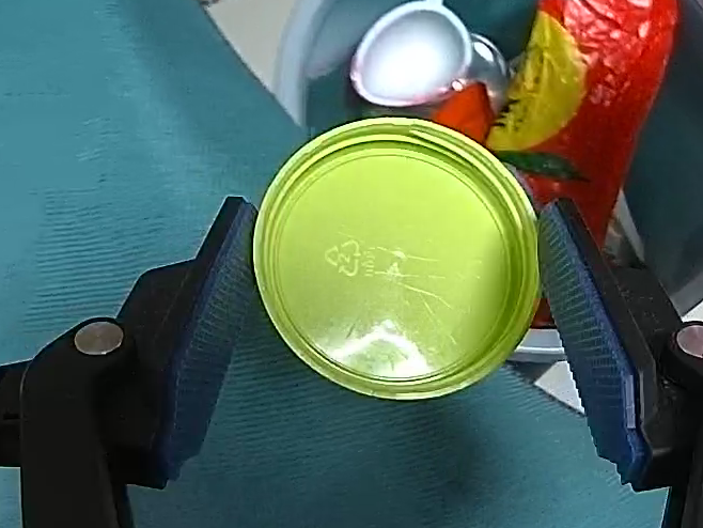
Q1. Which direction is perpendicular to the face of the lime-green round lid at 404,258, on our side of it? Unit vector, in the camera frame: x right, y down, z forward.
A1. x=0.15, y=-0.18, z=-0.97

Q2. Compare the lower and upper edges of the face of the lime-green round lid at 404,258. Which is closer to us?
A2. lower

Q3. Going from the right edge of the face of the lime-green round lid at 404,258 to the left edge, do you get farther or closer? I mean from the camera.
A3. closer

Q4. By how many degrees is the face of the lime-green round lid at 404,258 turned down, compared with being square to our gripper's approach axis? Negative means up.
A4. -44

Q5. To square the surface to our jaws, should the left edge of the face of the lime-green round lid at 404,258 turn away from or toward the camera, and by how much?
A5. turn it 11° away from the camera

